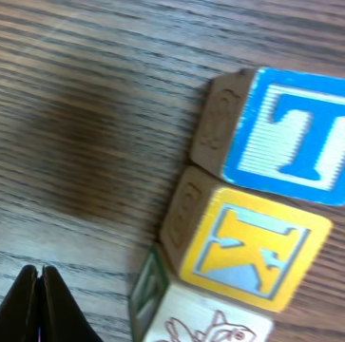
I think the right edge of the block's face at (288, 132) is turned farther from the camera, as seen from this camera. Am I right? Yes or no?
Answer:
yes
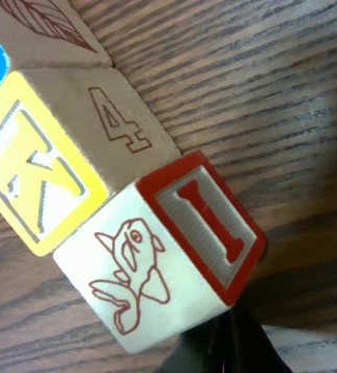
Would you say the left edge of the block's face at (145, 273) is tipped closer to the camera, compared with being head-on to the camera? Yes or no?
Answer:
no
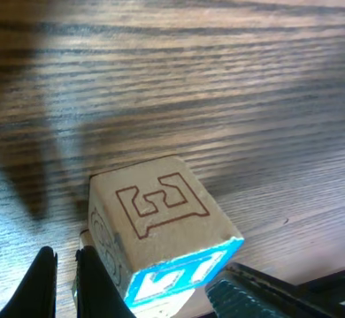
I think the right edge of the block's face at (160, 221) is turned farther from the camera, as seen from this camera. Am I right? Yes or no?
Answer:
yes
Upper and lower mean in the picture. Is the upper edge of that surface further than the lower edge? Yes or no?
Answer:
yes
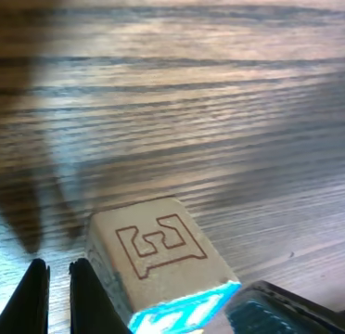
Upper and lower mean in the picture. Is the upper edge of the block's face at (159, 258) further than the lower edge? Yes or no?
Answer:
yes
